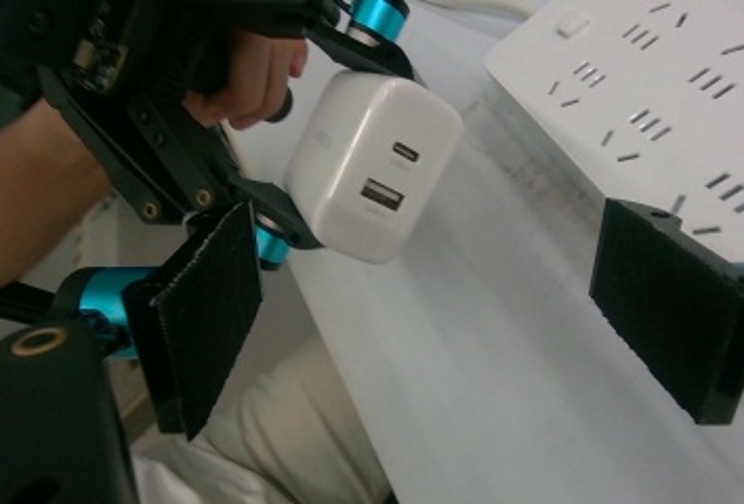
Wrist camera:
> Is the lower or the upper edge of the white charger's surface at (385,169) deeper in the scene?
Lower.
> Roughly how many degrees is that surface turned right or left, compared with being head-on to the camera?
13° right.
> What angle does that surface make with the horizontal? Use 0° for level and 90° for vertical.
68°.
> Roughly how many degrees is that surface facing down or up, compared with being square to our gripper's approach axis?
3° down.
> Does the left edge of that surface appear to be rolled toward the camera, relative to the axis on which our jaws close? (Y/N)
Y
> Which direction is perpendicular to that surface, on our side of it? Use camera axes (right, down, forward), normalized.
[0.20, 0.35, -0.91]
